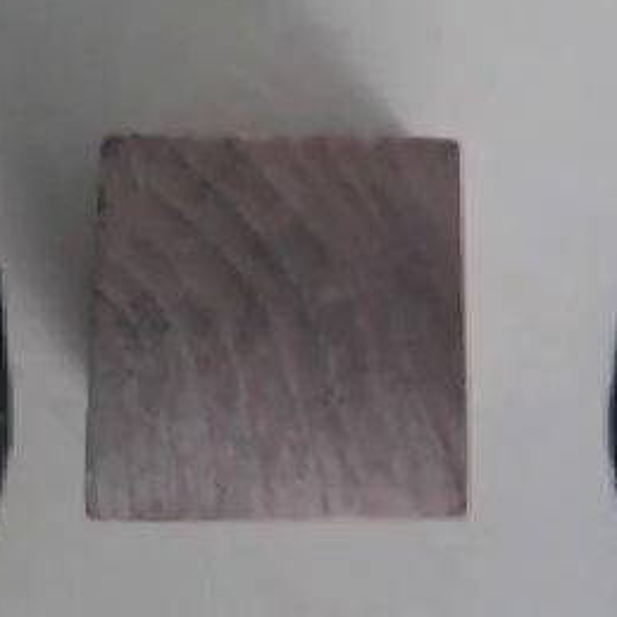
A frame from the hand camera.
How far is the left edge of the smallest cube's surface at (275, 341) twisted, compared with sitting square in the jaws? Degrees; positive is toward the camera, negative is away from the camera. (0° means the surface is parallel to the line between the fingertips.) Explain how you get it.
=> Normal (right, down, forward): x=0.01, y=0.11, z=-0.99
Line between the fingertips: x=1.00, y=0.02, z=0.02
Result: -1
